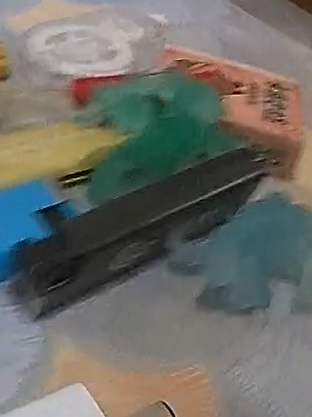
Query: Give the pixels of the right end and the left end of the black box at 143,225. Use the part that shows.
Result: 270,156 and 15,295
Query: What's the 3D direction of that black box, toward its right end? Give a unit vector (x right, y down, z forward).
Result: (0.75, -0.41, 0.51)
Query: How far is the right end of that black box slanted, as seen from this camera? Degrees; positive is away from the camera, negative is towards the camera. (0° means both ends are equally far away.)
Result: 31
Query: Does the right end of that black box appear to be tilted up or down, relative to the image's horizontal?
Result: Up
